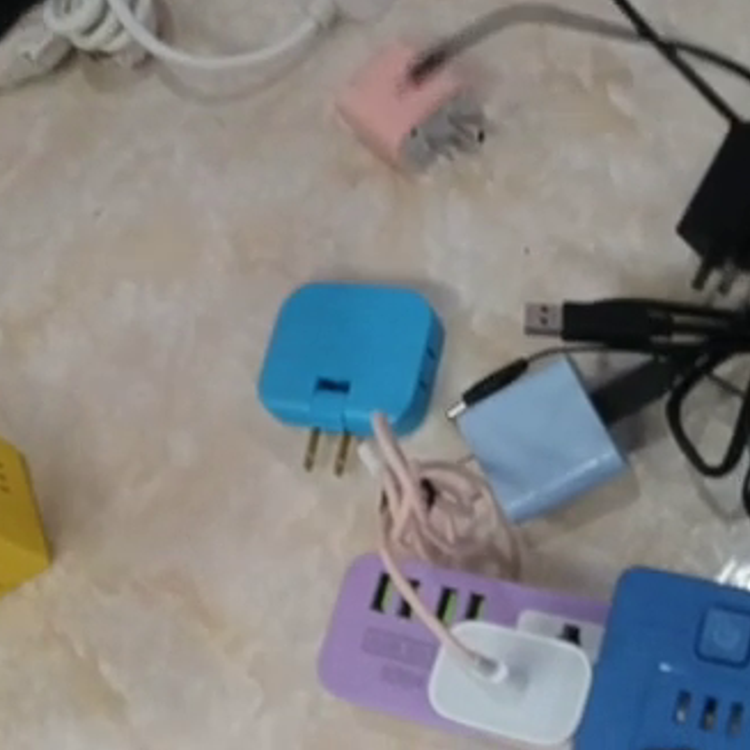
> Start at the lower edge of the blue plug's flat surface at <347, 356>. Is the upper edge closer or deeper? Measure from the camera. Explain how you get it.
Normal (right, down, forward): [-0.36, -0.37, -0.85]
Result: deeper
